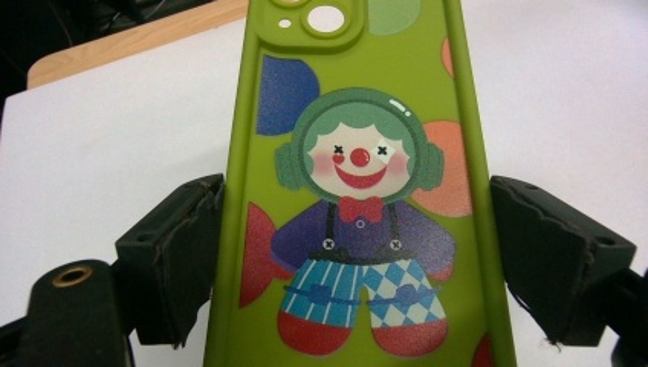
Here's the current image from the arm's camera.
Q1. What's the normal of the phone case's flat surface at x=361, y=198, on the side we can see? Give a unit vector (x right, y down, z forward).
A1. [0.02, -0.31, -0.95]

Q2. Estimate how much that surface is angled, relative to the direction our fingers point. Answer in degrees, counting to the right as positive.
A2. 1

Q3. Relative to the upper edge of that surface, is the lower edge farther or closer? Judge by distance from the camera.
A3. Closer

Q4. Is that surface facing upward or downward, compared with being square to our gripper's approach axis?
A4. Up

